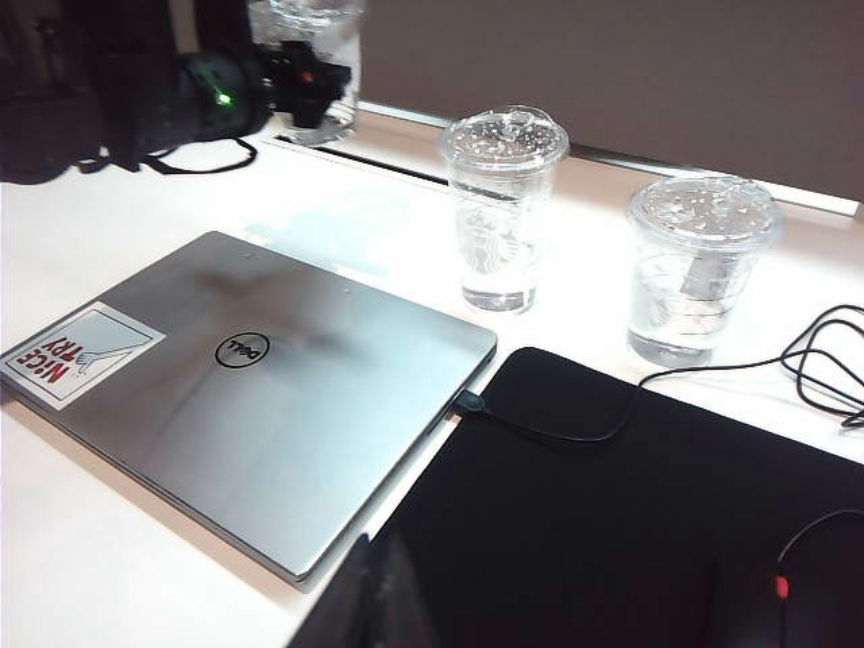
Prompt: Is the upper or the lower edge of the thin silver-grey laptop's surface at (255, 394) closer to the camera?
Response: lower

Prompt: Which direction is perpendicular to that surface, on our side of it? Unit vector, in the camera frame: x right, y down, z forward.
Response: (-0.04, -0.77, -0.64)

